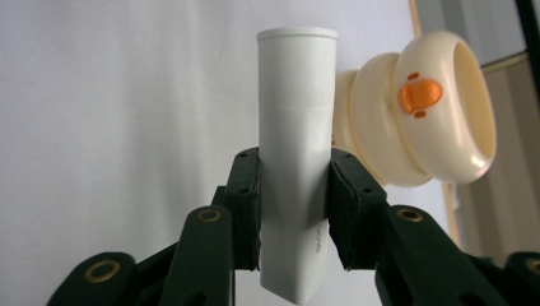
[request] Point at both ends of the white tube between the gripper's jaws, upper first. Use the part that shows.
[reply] (297, 28) and (295, 304)
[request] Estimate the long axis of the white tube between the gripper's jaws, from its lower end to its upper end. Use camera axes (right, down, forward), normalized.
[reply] [-0.02, -0.98, -0.21]
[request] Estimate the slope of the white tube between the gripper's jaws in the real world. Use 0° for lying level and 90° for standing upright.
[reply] 18 degrees
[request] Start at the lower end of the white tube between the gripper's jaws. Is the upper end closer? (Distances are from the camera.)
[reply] yep
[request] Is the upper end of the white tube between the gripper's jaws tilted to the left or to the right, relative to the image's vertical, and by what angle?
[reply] 0 degrees
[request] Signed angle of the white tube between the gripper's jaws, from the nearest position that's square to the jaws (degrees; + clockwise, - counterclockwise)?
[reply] -1
